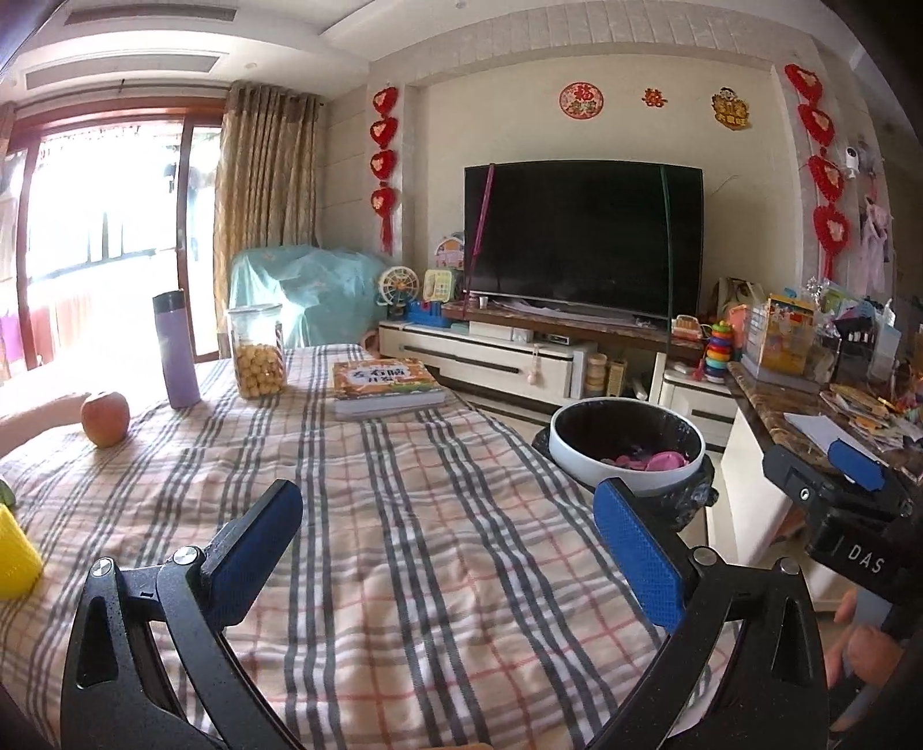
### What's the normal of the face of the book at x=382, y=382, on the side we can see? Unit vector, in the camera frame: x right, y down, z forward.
[0.06, -0.94, -0.34]

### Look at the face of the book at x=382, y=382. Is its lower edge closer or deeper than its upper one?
Closer

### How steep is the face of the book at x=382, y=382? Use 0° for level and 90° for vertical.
2°

